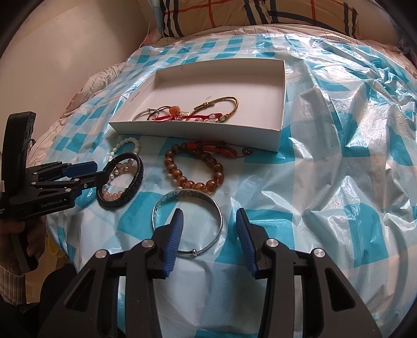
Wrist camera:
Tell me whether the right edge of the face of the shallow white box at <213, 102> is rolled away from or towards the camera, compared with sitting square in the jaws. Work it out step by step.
Normal (right, down, forward): x=-0.27, y=-0.48, z=-0.83
Line between the fingertips: x=1.00, y=0.00, z=0.00
Result: Towards the camera.
